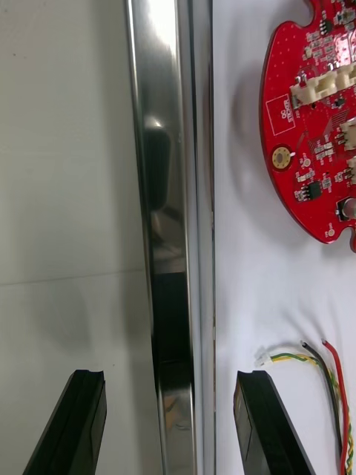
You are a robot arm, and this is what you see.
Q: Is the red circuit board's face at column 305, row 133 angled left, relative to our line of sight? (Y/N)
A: N
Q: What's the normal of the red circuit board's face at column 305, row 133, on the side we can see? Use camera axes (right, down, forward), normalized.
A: [0.25, 0.23, -0.94]
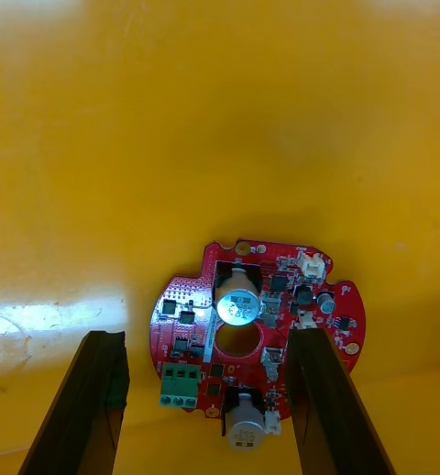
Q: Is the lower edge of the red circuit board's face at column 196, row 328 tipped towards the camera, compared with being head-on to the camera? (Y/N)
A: N
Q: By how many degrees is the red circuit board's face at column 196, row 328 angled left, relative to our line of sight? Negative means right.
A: 0
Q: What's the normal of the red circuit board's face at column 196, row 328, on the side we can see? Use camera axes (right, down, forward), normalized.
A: [0.05, 0.44, -0.89]
